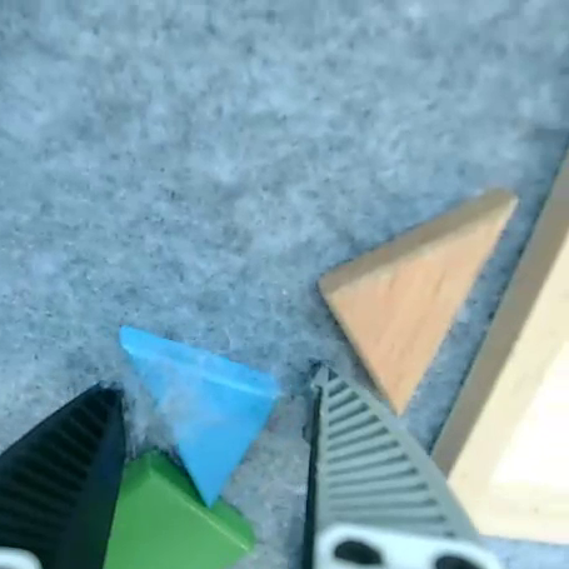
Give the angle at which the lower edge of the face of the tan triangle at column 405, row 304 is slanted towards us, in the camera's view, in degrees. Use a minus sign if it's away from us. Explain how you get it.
Normal (right, down, forward): (0.13, 0.43, -0.89)
Result: -29
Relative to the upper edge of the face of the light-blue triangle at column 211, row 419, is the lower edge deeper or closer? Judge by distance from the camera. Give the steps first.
Normal (right, down, forward): (0.13, 0.33, -0.94)
Result: Deeper
